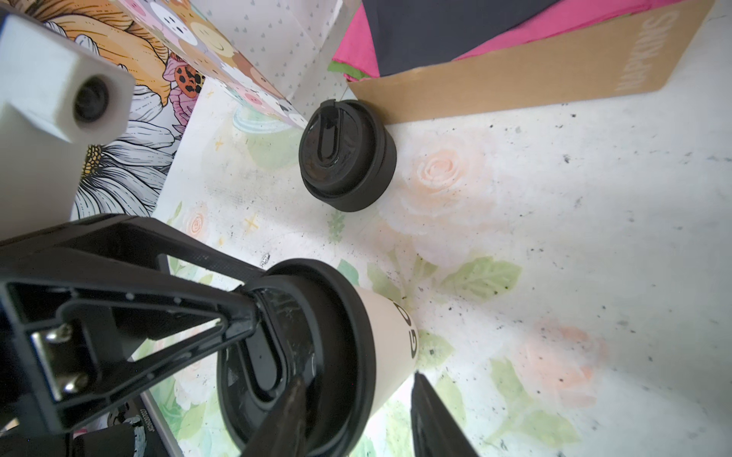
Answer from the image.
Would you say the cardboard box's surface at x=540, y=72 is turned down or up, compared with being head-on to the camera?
down
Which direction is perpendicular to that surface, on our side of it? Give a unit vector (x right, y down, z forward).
(-0.22, 0.96, -0.18)
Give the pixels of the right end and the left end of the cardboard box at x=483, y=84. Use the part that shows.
x=698, y=47 and x=352, y=107
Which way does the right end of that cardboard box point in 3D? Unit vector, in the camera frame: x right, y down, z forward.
(0.85, 0.10, -0.51)
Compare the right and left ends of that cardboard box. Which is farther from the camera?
left
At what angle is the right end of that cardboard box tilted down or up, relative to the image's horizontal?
10° up
